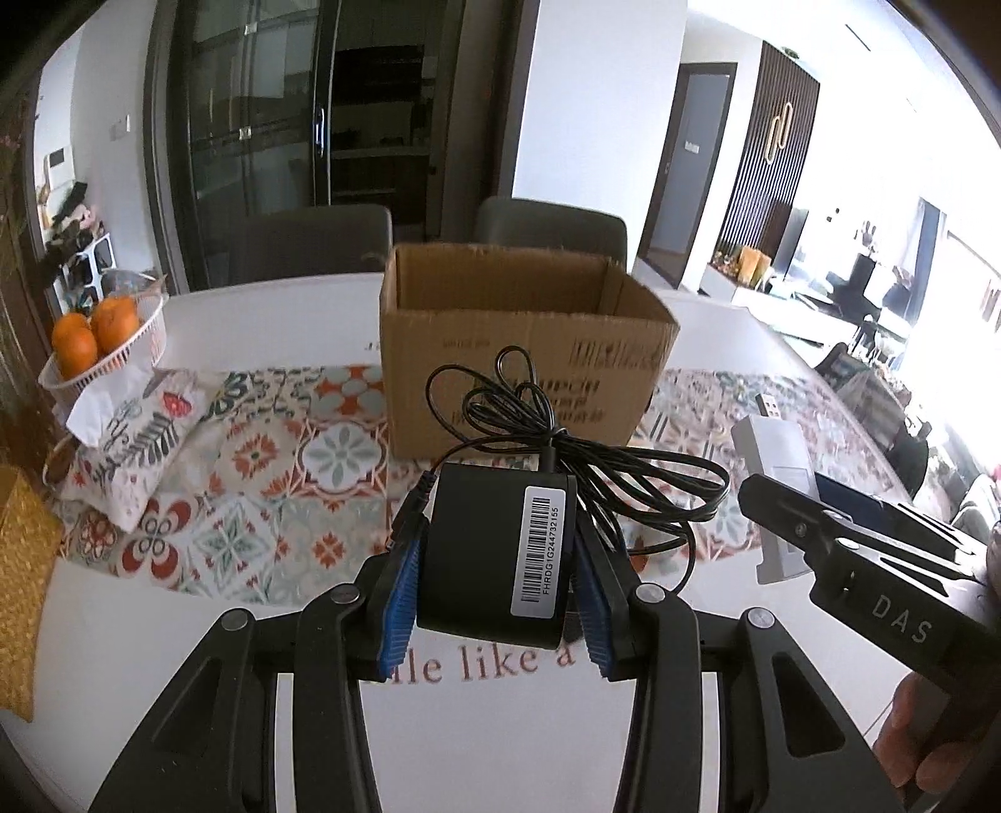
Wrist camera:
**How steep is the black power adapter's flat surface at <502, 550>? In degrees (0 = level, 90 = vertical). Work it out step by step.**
Normal (right, down, forward): (-0.02, -0.50, -0.87)
Up: (0.12, -0.74, -0.66)
Result: 20 degrees.

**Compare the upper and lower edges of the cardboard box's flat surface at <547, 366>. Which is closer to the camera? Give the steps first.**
Normal (right, down, forward): (0.16, 0.68, -0.72)
Result: The upper edge.

